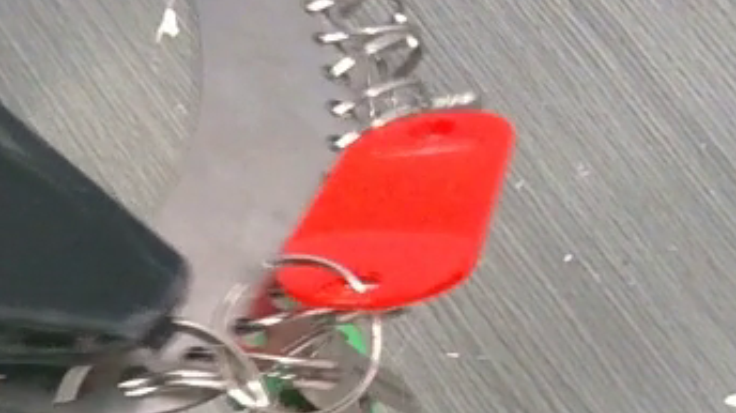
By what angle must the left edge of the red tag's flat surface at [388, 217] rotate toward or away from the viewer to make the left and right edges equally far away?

turn it toward the viewer by 9°

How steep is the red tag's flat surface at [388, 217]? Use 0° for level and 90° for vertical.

42°

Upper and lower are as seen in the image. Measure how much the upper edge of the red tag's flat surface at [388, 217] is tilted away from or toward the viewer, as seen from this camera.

away by 52°

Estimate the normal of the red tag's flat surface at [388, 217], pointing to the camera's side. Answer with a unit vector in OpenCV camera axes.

(-0.12, -0.79, -0.61)

